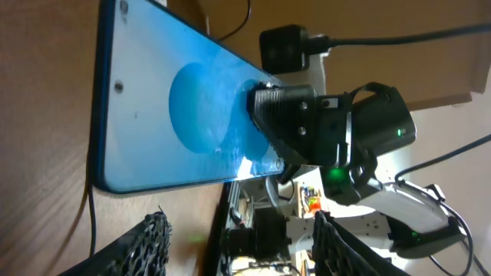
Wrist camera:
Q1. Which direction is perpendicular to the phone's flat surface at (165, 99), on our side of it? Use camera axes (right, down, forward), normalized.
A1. x=0.88, y=0.02, z=-0.48

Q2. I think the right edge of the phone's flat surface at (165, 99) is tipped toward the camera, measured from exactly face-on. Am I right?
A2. no

